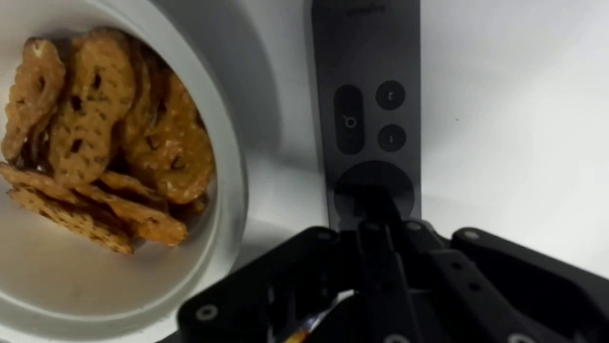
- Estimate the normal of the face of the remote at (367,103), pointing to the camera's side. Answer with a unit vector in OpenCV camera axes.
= [-0.04, 0.27, -0.96]
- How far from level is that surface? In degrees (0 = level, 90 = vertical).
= 3 deg.
